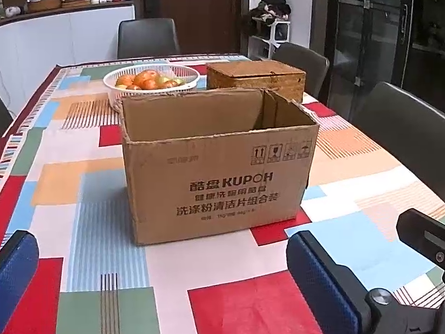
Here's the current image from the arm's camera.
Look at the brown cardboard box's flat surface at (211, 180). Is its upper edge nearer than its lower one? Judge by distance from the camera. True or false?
true
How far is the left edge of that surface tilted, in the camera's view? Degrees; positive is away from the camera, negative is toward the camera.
-20
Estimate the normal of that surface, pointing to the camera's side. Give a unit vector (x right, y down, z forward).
(0.31, 0.55, -0.78)
